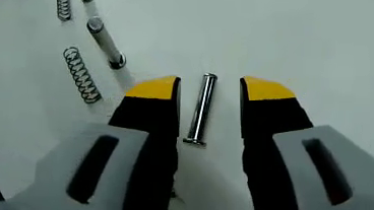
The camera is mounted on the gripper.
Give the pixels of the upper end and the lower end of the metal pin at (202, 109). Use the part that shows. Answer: (210, 73) and (193, 144)
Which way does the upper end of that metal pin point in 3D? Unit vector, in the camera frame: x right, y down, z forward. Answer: [0.26, -0.94, 0.24]
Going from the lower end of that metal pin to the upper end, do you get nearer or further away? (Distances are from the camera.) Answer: further away
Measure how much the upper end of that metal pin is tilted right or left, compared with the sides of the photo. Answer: 14 degrees right
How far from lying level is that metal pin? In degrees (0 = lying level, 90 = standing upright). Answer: 2 degrees
